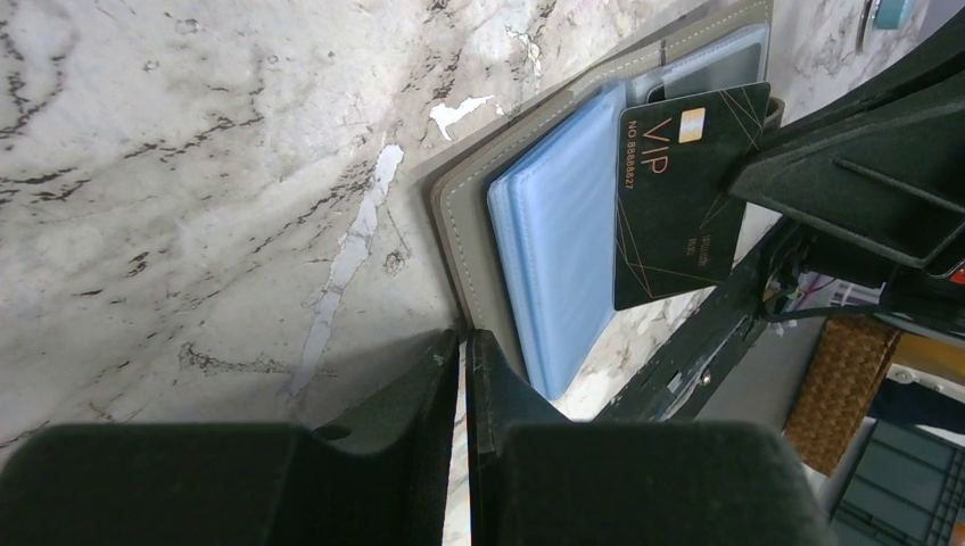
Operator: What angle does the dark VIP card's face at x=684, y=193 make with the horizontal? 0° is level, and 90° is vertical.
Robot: 27°
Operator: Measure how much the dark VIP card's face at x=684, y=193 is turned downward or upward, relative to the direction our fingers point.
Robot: upward by 18°
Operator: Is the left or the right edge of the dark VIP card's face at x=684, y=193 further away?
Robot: the right edge
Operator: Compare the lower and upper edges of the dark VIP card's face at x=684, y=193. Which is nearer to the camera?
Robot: the upper edge
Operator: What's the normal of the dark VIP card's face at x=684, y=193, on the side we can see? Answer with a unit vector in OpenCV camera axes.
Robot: (0.28, 0.50, -0.82)
